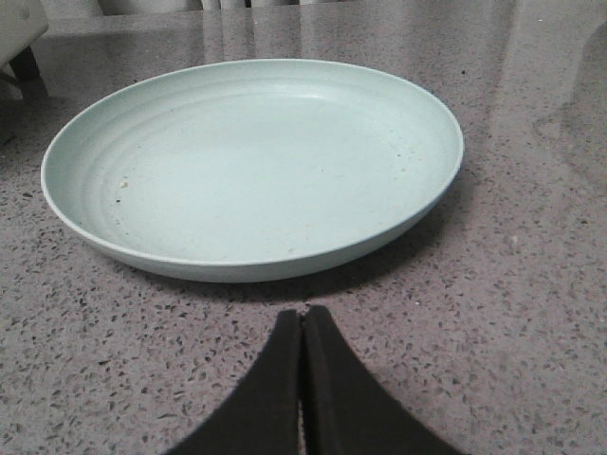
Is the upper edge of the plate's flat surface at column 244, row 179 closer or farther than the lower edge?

farther

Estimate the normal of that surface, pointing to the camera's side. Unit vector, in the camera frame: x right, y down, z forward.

x=-0.04, y=-0.76, z=-0.65

